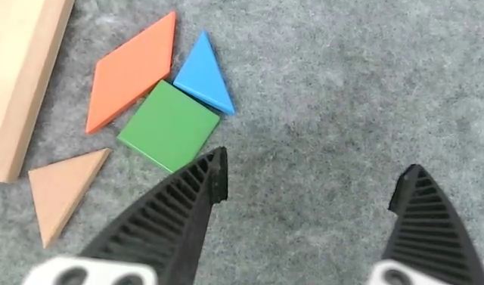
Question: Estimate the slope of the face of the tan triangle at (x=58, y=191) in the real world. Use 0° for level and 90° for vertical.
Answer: 1°

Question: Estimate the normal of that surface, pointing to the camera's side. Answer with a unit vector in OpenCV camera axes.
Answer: (0.13, -0.12, -0.98)

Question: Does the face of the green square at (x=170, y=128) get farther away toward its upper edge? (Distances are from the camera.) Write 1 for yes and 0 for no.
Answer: 1

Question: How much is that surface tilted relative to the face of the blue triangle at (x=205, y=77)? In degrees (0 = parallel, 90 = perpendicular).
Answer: 1°

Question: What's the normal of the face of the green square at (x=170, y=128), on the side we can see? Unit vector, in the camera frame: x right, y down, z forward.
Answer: (0.12, -0.13, -0.98)

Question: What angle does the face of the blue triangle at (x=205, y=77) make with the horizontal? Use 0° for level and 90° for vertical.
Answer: 1°

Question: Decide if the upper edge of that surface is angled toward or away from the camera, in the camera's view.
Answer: Away

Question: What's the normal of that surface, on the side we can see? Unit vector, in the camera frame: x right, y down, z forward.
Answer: (0.11, -0.14, -0.98)

